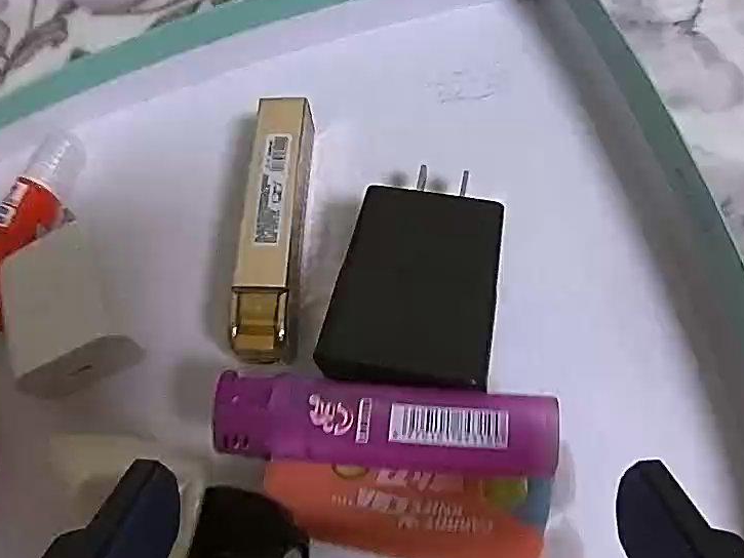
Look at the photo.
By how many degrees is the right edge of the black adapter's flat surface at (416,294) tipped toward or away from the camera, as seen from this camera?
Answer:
2 deg toward
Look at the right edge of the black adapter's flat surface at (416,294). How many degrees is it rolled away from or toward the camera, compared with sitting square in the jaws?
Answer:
4 deg toward
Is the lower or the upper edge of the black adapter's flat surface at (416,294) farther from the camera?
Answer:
upper
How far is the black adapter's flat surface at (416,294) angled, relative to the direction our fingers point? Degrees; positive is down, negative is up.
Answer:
-40
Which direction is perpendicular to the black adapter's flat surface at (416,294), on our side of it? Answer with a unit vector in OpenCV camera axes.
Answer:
(-0.10, -0.45, -0.89)
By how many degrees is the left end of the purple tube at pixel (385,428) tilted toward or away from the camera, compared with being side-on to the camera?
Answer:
5 deg away
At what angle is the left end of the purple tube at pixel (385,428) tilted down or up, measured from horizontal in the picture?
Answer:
4 deg up
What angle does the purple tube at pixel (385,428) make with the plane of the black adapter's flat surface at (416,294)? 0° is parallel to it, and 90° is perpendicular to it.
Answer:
1 deg
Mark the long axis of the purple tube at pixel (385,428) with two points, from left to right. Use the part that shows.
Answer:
(212,414) and (559,436)
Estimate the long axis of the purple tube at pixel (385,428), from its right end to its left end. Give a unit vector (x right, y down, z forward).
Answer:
(-0.99, -0.04, 0.12)
